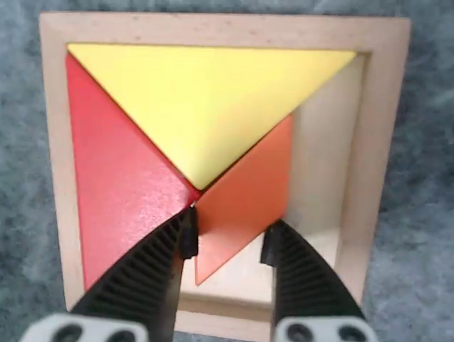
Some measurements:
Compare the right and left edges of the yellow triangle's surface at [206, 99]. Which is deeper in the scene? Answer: Left.
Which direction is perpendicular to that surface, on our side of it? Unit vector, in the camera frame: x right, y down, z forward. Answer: (-0.19, 0.32, -0.93)
